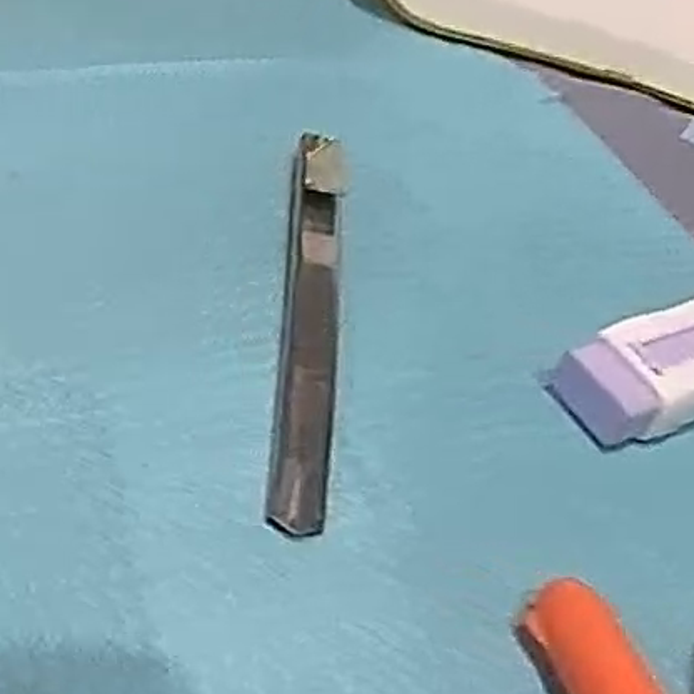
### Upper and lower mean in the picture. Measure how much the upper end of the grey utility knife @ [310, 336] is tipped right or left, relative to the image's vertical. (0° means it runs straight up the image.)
3° right.

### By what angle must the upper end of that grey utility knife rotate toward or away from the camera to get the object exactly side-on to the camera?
Turn it 52° toward the camera.

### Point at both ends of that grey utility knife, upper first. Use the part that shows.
[317, 134] and [294, 538]

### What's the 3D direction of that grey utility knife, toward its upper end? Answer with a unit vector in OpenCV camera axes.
(0.03, -0.65, 0.76)

